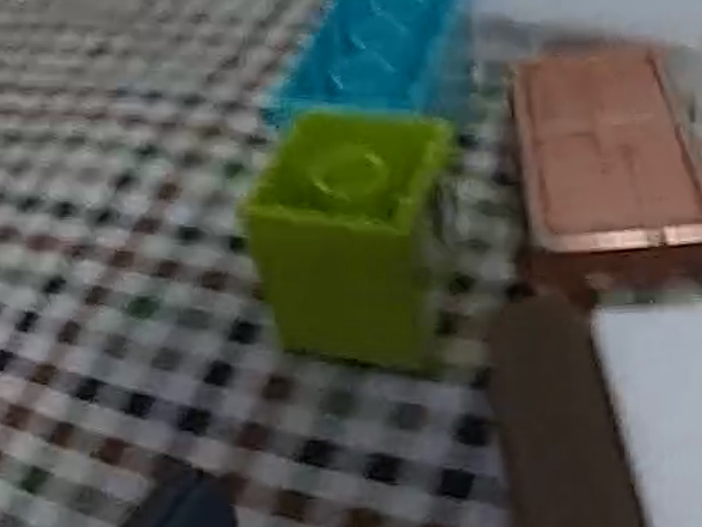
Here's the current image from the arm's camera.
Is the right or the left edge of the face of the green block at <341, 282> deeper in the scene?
the left edge

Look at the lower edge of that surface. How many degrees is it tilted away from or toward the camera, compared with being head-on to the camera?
away from the camera by 50°

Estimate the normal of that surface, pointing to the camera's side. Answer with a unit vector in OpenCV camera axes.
(-0.27, 0.72, -0.63)

